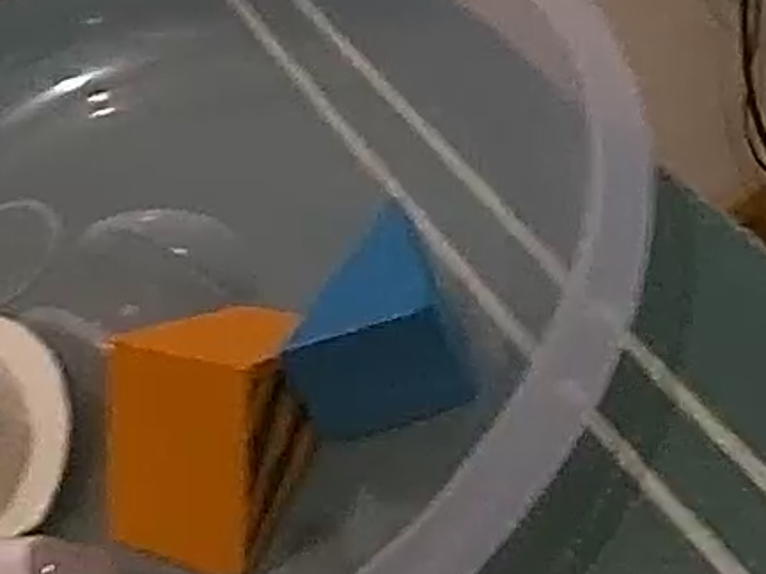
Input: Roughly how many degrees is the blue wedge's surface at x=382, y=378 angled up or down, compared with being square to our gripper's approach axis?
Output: down by 12 degrees
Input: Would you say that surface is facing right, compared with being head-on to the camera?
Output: yes
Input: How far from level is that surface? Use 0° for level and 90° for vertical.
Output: 88 degrees
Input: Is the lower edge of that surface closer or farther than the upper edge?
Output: farther
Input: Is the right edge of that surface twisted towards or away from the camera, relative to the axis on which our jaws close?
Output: away
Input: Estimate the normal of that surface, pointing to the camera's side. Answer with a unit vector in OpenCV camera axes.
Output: x=0.22, y=0.70, z=-0.68
